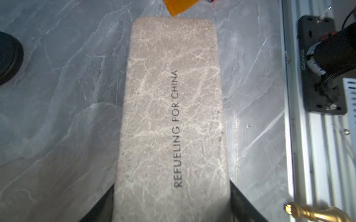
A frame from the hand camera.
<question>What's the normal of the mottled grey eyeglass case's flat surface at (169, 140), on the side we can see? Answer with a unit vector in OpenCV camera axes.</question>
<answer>x=0.09, y=-0.29, z=-0.95</answer>
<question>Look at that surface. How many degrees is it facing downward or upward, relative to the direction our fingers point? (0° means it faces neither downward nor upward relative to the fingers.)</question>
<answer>44 degrees upward</answer>
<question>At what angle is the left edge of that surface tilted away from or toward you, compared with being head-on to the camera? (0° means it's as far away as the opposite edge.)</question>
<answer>1 degree toward me</answer>
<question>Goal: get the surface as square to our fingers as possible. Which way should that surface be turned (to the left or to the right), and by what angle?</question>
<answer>turn it 5 degrees to the left</answer>
